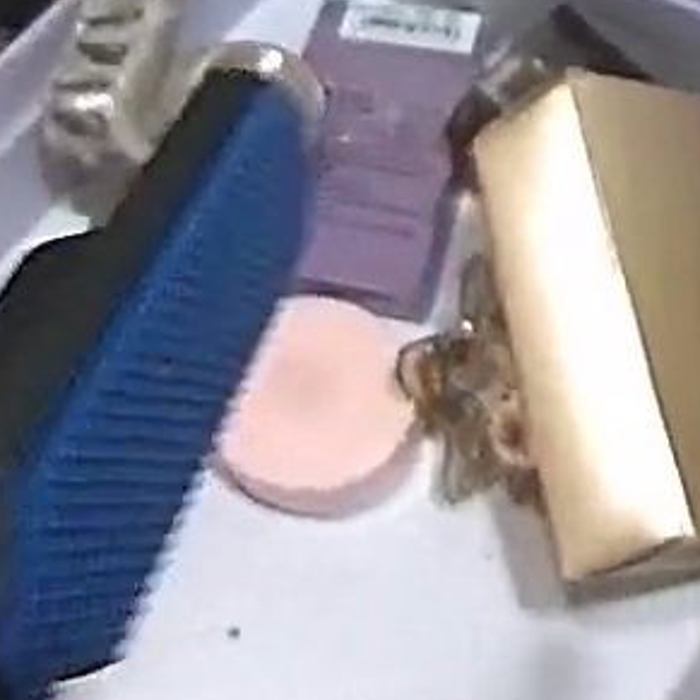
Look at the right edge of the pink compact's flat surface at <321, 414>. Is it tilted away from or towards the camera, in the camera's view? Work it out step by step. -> Normal (right, down, forward): [-0.18, -0.37, -0.91]
Result: Towards the camera
